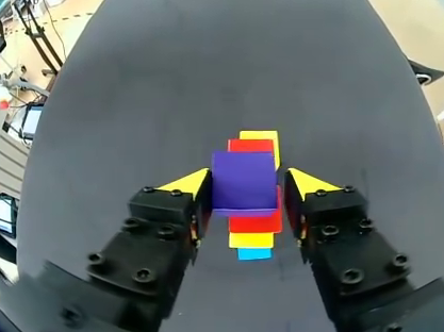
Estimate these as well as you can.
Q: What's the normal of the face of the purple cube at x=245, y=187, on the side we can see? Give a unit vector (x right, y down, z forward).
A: (-0.08, -0.25, -0.97)
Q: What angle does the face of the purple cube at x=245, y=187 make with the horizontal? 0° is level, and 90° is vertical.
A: 2 degrees.
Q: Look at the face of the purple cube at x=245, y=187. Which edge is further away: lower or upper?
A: Upper.
